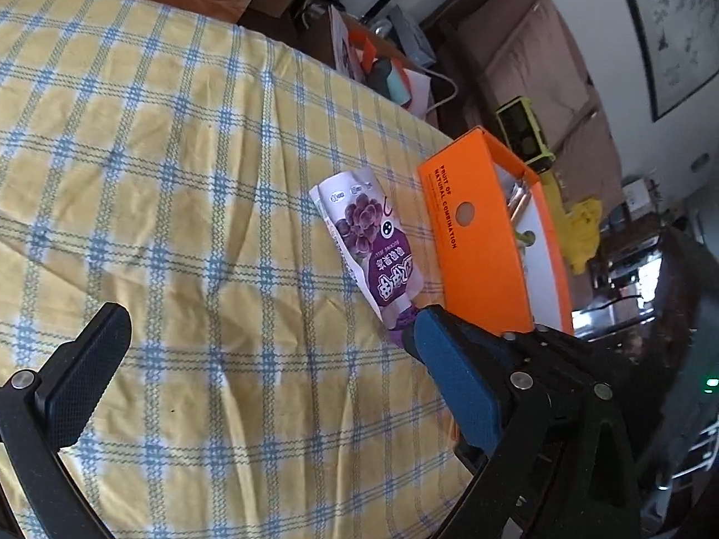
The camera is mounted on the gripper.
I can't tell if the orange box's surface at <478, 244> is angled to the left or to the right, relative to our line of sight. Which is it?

Left.

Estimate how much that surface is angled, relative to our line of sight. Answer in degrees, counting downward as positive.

-5

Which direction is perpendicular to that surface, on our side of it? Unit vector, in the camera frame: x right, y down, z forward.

x=-0.77, y=-0.05, z=-0.64

